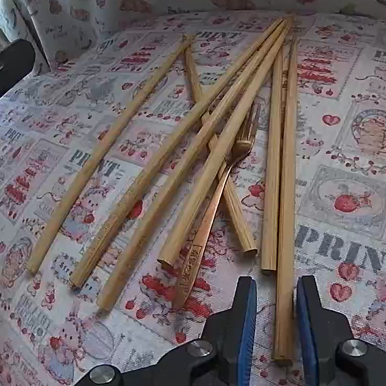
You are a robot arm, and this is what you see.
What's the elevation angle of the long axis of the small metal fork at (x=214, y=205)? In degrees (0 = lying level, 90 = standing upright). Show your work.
Ends: lower (x=173, y=308); upper (x=260, y=102)
Axis, upper to lower (right, down, forward): (-0.39, 0.81, -0.43)
Up: (-0.33, -0.57, -0.75)
Result: 1 degree

